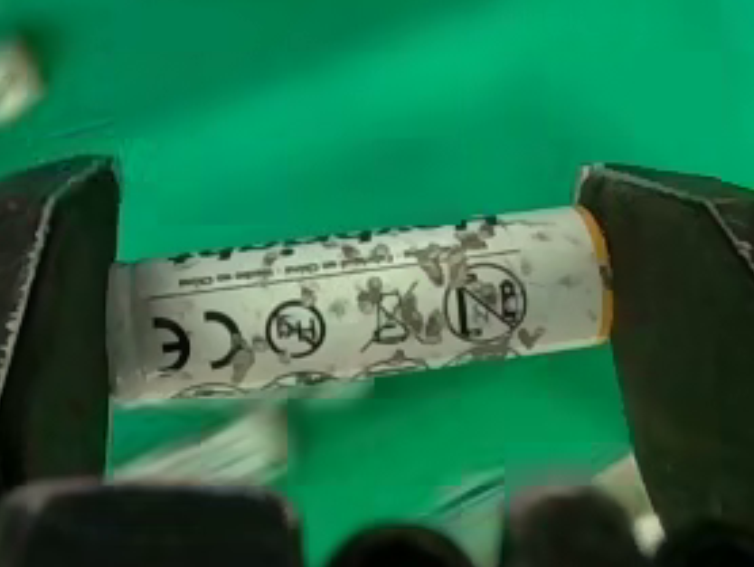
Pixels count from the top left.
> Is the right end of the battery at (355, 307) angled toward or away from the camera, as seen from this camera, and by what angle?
away by 6 degrees
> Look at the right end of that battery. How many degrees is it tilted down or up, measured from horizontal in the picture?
up by 8 degrees
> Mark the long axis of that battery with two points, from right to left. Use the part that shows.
(608, 270) and (108, 343)
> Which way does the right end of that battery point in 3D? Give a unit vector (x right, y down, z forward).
(0.98, -0.15, 0.13)
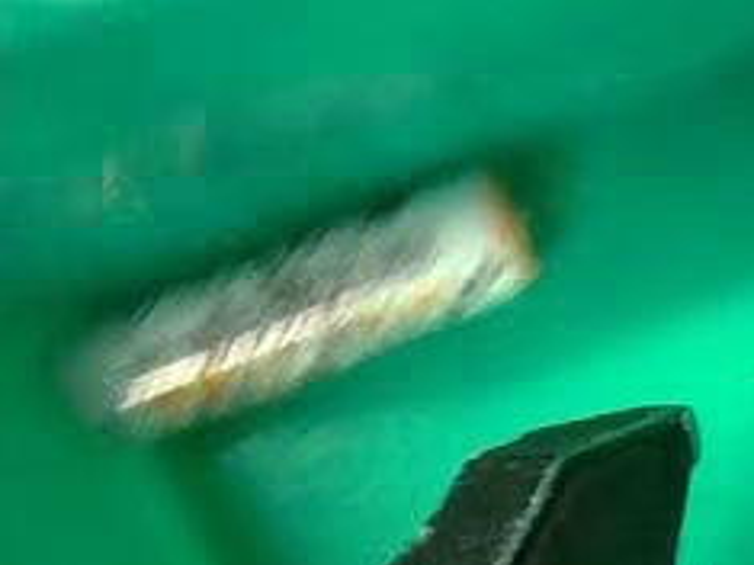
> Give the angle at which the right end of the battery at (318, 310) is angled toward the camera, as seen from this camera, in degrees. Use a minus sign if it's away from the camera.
12
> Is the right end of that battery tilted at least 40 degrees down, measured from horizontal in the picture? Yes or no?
no
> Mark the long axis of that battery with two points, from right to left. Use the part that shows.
(524, 227) and (83, 405)
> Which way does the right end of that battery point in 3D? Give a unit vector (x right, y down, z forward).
(0.90, -0.41, -0.16)
